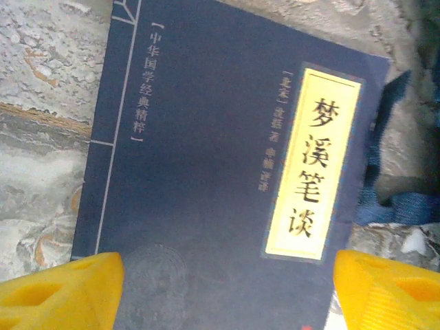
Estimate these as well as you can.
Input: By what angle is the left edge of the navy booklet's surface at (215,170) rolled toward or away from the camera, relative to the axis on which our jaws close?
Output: 14 degrees toward the camera
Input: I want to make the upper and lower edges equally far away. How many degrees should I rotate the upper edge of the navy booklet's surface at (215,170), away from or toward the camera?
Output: turn it 8 degrees away from the camera
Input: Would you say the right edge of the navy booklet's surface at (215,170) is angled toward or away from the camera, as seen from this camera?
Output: away from the camera
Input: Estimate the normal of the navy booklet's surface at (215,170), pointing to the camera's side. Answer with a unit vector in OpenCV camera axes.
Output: x=0.22, y=0.11, z=-0.97
